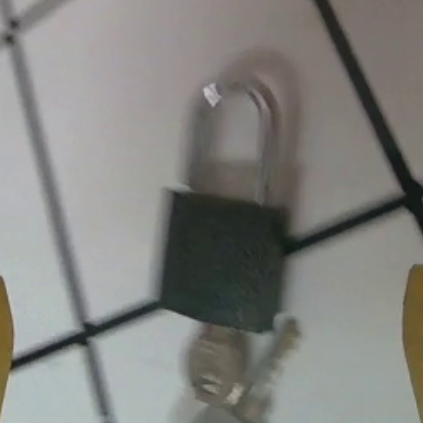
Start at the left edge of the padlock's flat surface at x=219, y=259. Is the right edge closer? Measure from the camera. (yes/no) Yes.
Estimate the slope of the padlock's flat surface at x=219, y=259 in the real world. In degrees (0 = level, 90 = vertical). 2 deg.
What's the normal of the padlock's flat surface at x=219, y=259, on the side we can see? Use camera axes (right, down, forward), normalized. x=-0.50, y=0.03, z=-0.87
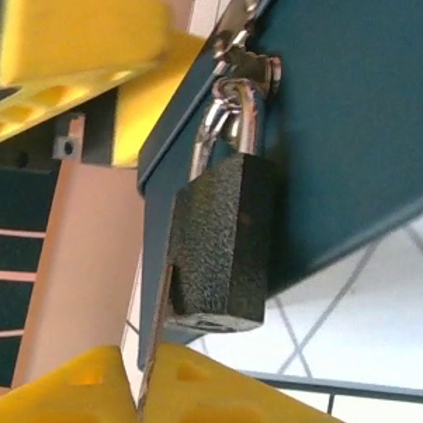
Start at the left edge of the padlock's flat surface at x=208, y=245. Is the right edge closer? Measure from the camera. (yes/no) Yes.
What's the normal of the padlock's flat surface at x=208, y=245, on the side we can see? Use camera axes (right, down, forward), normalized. x=-0.81, y=-0.20, z=-0.55
